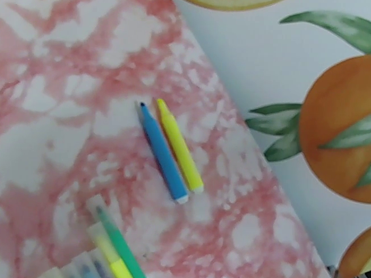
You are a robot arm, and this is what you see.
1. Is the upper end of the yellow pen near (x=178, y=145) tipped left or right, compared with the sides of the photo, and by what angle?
23° left
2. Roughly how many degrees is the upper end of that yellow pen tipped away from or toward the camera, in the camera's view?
13° away from the camera
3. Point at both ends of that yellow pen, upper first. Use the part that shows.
(x=158, y=98) and (x=198, y=192)
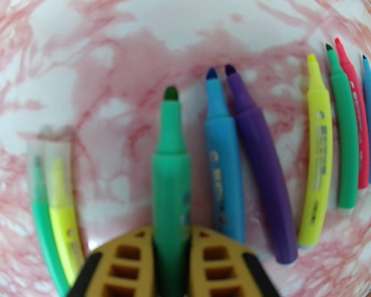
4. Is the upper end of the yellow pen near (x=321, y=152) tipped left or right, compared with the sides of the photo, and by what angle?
1° right
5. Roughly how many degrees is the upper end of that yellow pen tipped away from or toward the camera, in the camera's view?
3° away from the camera
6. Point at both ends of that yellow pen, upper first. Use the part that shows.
(x=309, y=54) and (x=305, y=248)
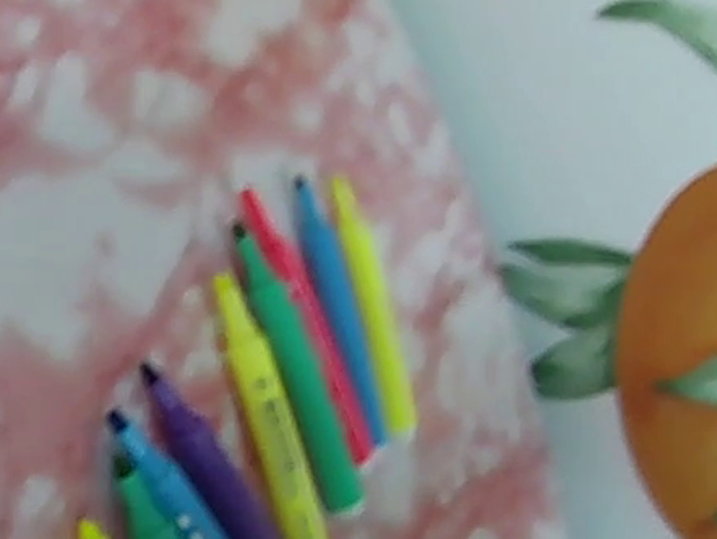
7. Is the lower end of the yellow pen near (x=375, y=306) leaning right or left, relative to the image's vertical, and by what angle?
15° right
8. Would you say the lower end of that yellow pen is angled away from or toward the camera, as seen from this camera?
toward the camera
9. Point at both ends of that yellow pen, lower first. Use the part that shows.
(x=406, y=435) and (x=337, y=178)
